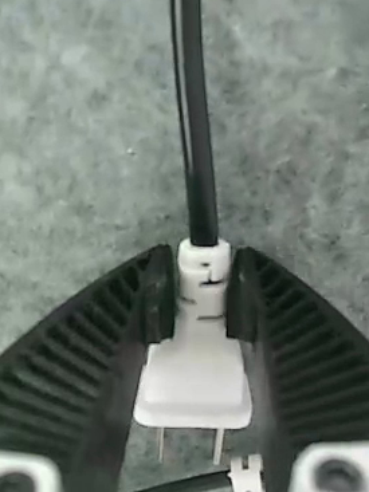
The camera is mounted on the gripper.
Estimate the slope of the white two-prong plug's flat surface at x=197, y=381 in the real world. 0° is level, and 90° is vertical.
16°
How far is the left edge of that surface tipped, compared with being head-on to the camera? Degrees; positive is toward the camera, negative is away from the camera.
-2
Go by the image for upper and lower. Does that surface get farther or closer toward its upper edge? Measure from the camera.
closer
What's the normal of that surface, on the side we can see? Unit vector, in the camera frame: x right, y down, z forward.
[-0.05, 0.10, -0.99]
